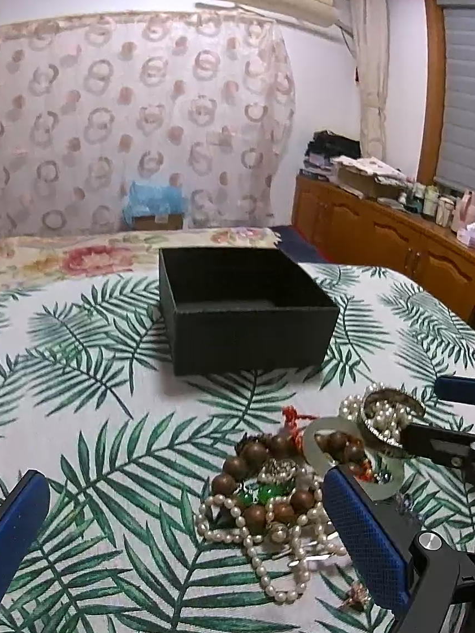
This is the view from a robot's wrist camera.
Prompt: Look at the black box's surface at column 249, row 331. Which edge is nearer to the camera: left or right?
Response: Left.

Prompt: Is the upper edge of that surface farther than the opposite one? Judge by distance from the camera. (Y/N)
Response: N

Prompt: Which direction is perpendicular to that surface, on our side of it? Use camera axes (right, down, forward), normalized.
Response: (0.26, 0.54, -0.80)

